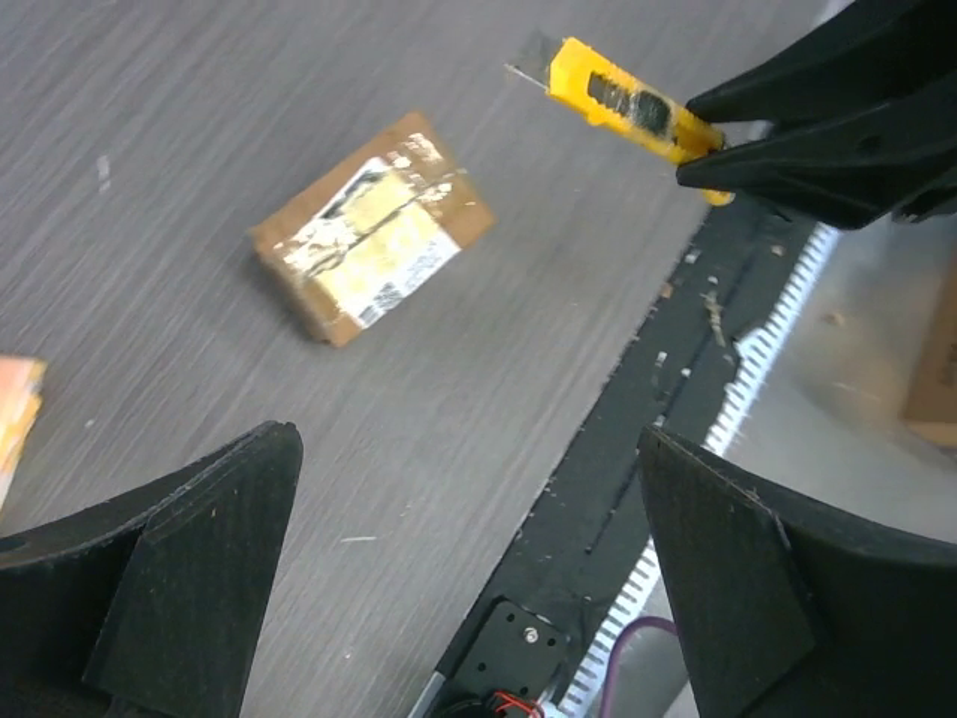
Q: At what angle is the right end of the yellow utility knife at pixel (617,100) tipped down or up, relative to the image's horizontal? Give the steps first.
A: Ends: right (714,160); left (519,39)
Result: down by 32°
